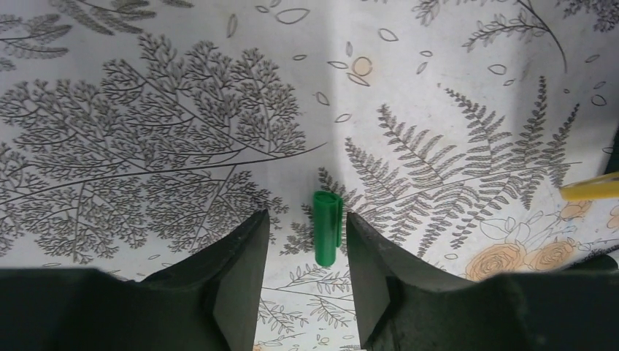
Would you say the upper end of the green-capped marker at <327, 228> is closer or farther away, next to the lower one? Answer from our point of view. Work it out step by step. Ends: upper <329, 191>; lower <324, 266>
Axis, lower to upper (right, down, forward): (0.03, -0.87, -0.48)
Result: closer
